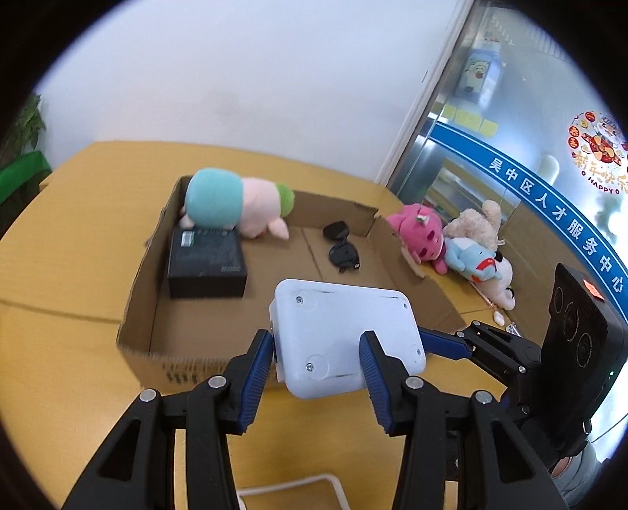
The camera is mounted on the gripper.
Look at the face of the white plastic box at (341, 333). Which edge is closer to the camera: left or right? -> Left.
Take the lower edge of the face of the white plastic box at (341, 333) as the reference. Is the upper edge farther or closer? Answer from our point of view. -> Farther.
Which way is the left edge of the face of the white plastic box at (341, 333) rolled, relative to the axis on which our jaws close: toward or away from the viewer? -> Toward.
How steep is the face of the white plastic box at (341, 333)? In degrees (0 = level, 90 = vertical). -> 19 degrees.
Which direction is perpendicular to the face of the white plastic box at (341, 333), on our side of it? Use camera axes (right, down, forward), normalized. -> [0.44, -0.50, -0.75]
